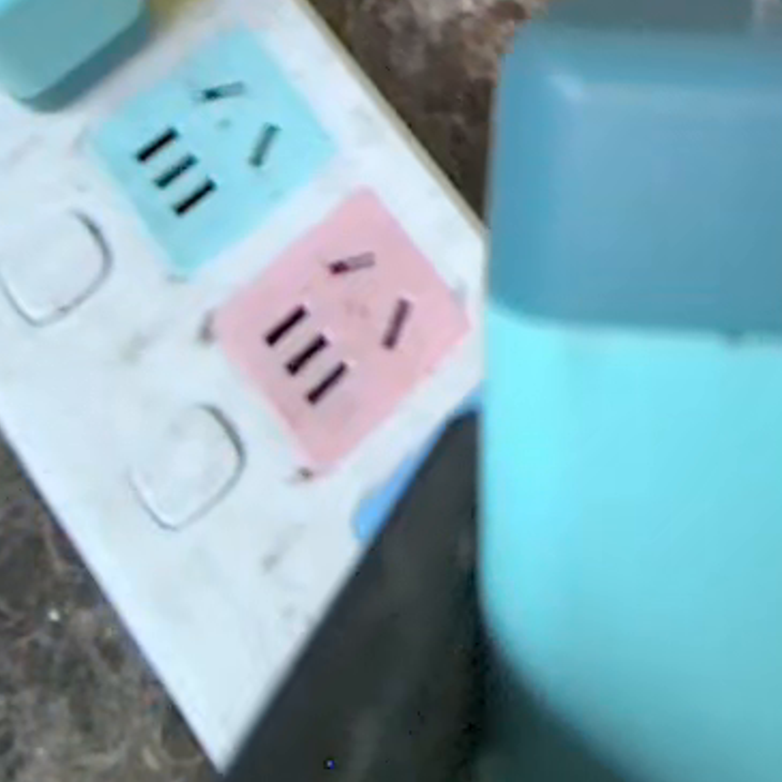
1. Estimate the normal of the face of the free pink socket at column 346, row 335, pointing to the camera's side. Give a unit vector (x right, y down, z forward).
x=-0.05, y=-0.19, z=-0.98
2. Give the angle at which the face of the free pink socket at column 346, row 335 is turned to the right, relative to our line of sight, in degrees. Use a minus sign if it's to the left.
-5
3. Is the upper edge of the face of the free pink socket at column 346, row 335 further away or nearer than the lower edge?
further away
